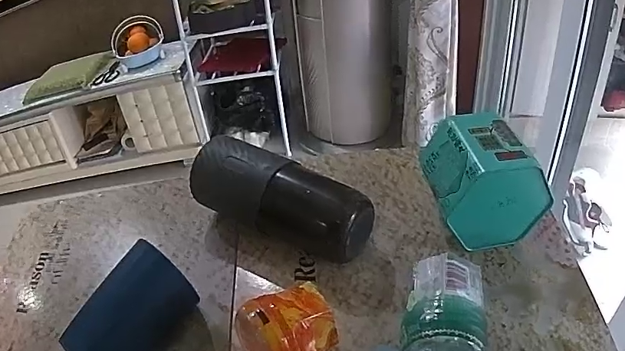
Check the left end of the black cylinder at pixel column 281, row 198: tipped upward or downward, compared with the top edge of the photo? up
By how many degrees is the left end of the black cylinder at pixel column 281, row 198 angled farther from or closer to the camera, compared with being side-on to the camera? farther by 28 deg
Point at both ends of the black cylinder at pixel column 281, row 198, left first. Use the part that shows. column 196, row 155 and column 367, row 241
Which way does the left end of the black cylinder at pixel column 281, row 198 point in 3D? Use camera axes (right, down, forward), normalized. x=-0.82, y=-0.39, z=0.42
